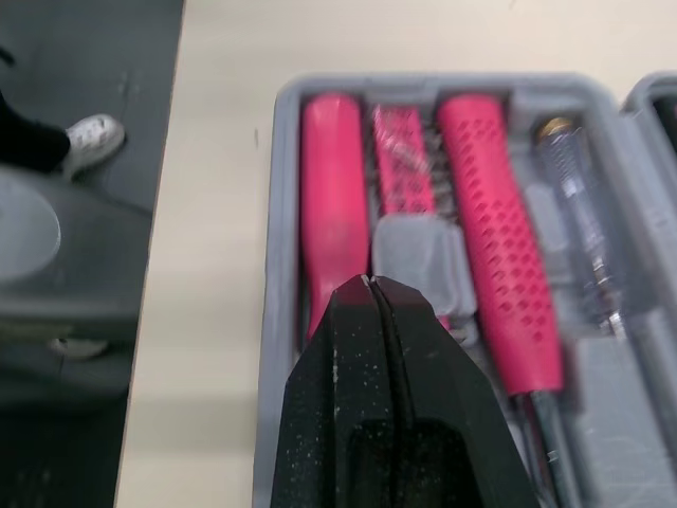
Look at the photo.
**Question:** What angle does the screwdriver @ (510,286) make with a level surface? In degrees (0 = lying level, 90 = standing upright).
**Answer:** 3 degrees

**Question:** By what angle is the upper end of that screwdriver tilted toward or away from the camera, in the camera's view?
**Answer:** 20 degrees away from the camera

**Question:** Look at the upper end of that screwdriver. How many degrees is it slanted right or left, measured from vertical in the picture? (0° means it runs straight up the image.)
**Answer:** 13 degrees left

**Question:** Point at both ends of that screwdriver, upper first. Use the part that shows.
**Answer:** (464,94) and (562,507)

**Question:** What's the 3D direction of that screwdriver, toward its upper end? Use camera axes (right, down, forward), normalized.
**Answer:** (-0.06, -0.91, 0.40)

